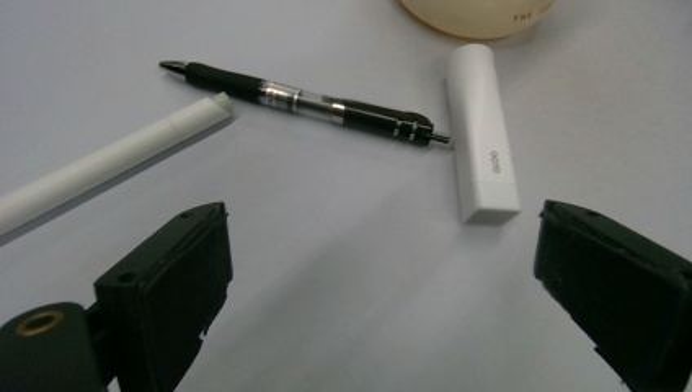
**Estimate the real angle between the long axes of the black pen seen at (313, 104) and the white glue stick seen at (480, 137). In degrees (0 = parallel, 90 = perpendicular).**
77 degrees

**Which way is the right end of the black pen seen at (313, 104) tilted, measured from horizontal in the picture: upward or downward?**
Down

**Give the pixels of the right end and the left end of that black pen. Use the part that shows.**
(450, 138) and (160, 67)

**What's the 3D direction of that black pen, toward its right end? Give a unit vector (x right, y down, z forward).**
x=0.97, y=0.25, z=-0.05

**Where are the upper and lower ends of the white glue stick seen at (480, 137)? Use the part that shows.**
(466, 45) and (493, 224)

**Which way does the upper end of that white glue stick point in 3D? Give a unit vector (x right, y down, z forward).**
x=0.03, y=-0.92, z=0.40

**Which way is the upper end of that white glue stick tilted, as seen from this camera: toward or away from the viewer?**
Away

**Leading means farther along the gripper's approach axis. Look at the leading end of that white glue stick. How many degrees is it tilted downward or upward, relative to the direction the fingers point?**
Up by 49 degrees

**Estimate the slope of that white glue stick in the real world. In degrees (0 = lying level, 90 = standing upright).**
2 degrees

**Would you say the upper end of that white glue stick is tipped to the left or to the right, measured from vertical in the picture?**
Left

